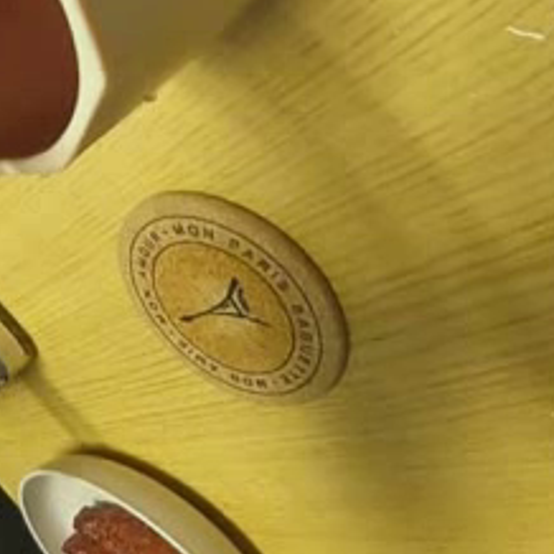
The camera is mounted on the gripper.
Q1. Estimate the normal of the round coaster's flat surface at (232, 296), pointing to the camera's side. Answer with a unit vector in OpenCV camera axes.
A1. (-0.52, 0.56, -0.65)

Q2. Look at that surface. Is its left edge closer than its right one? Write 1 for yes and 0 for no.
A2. 0

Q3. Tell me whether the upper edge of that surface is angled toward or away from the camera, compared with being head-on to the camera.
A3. toward

